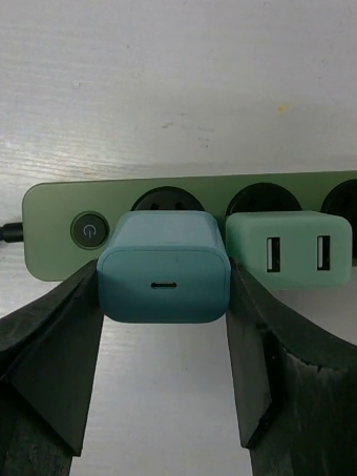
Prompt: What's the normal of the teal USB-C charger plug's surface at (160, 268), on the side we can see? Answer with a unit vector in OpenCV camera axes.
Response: [-0.03, 0.19, -0.98]

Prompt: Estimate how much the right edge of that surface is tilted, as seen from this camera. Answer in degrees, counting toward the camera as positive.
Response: 4

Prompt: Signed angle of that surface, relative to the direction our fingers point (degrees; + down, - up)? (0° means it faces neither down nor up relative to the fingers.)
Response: -42

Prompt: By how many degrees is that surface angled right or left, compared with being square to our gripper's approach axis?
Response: left by 1 degree

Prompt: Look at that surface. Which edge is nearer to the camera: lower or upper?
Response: the upper edge

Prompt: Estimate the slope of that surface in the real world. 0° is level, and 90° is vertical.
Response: 7 degrees

